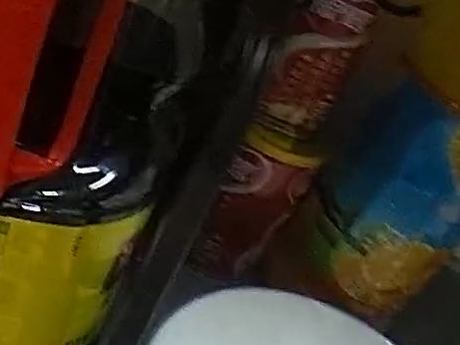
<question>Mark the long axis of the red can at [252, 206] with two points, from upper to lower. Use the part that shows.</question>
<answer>[288, 135] and [215, 277]</answer>
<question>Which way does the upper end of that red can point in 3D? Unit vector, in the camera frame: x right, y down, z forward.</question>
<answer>(0.38, -0.80, -0.47)</answer>
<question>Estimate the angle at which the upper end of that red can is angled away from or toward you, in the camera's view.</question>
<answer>30° toward</answer>
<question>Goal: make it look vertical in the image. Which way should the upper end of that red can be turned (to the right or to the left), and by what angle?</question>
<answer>turn it 27° left</answer>
